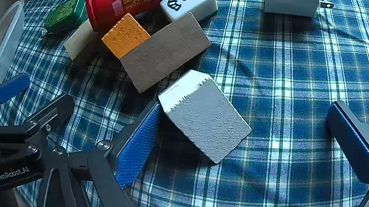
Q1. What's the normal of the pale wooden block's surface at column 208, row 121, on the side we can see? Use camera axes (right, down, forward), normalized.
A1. (0.21, 0.22, -0.95)

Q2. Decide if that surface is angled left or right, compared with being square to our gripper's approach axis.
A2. Right

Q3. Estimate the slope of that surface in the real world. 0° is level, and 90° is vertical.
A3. 44°

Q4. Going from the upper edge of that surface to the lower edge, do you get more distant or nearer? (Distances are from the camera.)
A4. More distant

